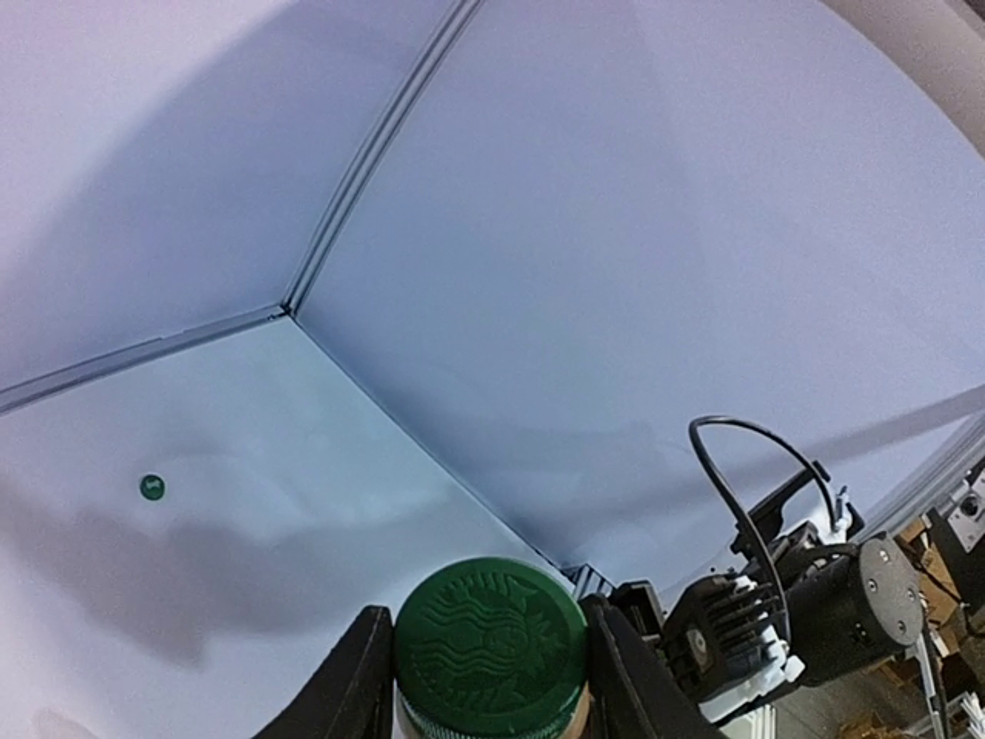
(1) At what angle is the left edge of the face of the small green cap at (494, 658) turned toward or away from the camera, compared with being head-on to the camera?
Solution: 0°
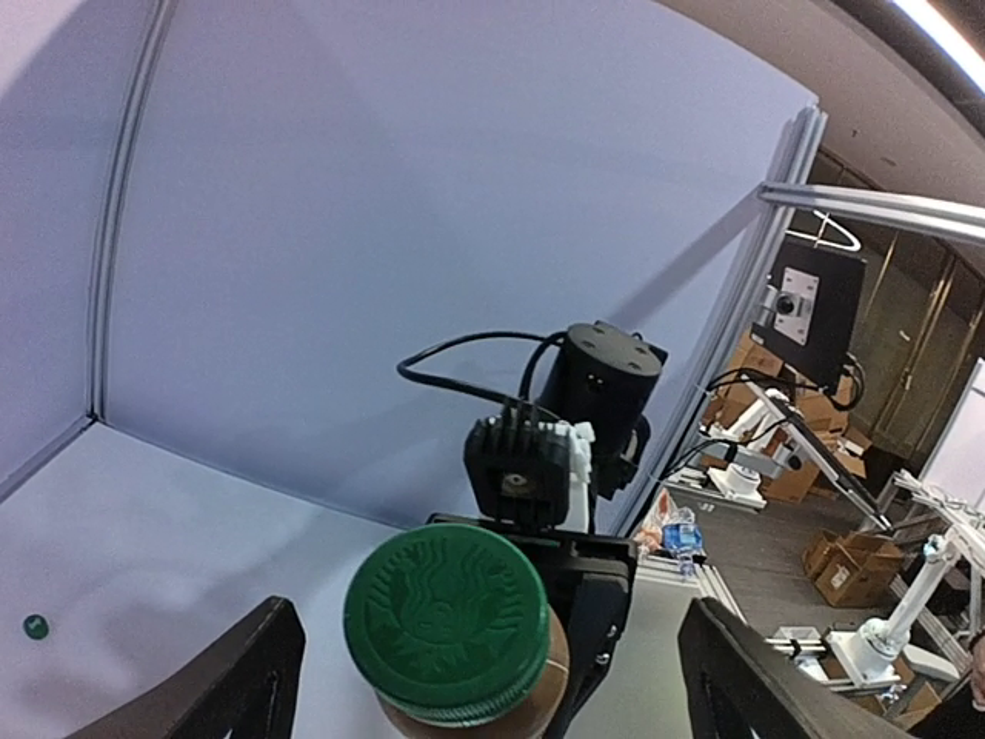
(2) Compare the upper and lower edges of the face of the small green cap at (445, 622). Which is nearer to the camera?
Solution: lower
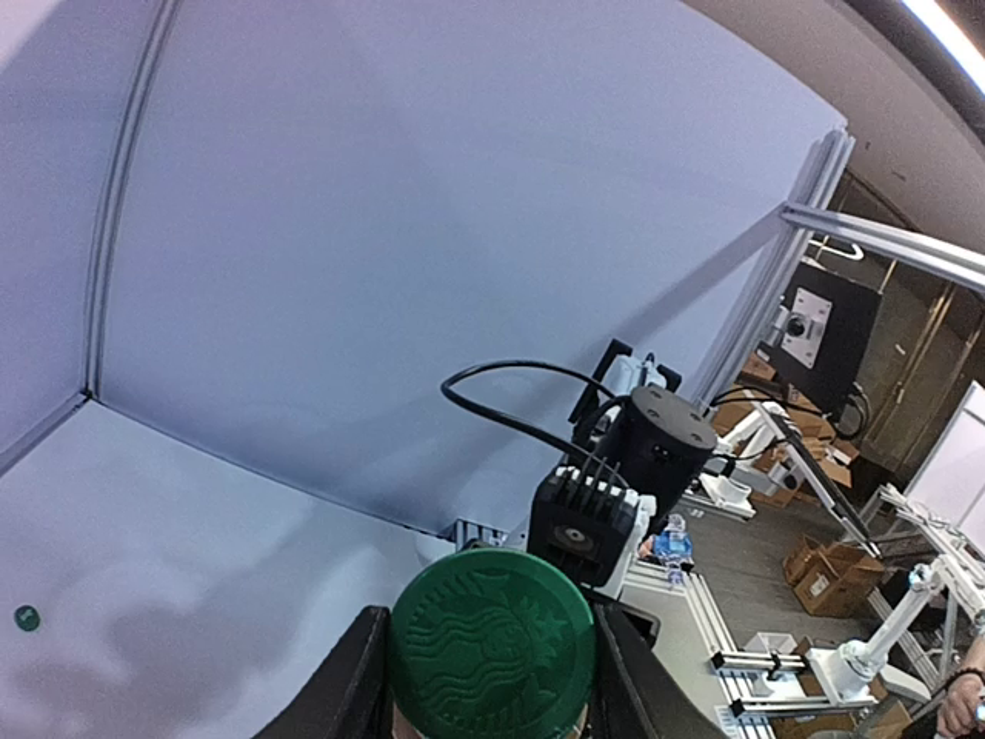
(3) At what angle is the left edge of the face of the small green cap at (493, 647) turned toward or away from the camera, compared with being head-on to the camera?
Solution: away by 1°
